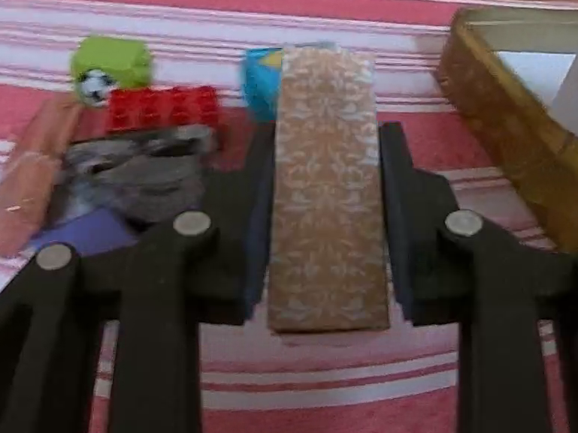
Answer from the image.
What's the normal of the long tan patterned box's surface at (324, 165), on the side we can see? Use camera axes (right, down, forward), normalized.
[-0.02, -0.32, -0.95]

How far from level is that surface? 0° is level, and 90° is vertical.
20°

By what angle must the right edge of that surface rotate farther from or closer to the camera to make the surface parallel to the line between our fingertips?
turn it closer to the camera by 2°

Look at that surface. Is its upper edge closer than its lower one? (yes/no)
no

